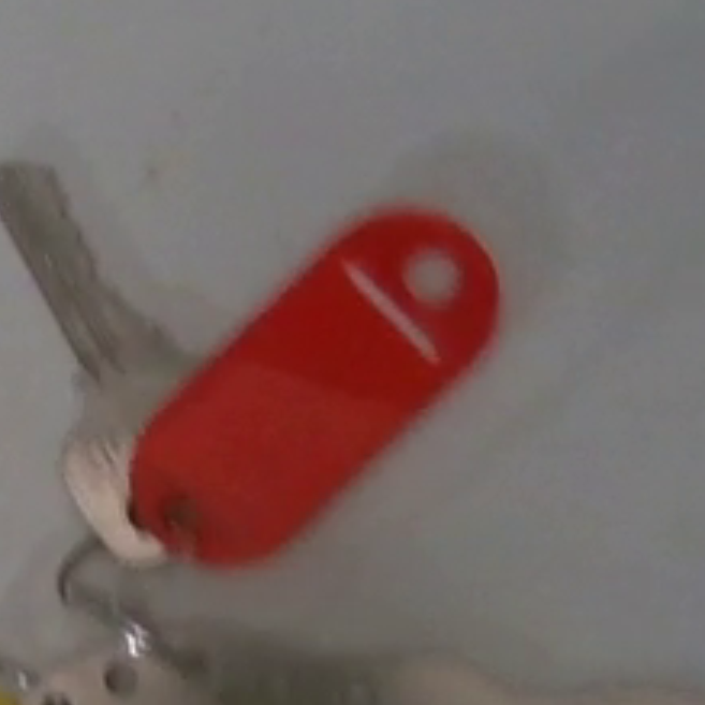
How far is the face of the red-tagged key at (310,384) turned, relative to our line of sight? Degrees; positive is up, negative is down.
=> 13
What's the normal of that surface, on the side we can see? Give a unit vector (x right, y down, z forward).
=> [0.02, -0.25, -0.97]
